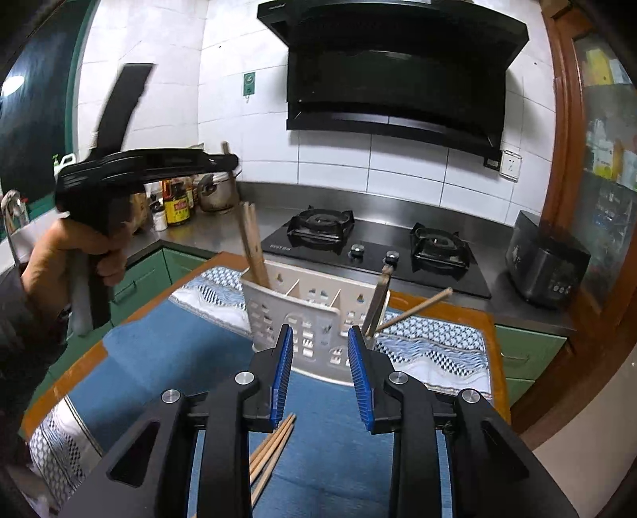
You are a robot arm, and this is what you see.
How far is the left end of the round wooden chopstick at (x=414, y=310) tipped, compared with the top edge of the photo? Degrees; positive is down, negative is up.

28

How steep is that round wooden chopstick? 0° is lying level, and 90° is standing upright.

54°

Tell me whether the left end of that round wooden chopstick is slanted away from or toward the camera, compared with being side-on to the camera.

away

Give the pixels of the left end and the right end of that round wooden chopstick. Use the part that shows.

(x=375, y=330) and (x=452, y=289)

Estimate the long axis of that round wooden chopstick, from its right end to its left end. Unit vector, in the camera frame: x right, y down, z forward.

x=-0.37, y=0.49, z=0.79

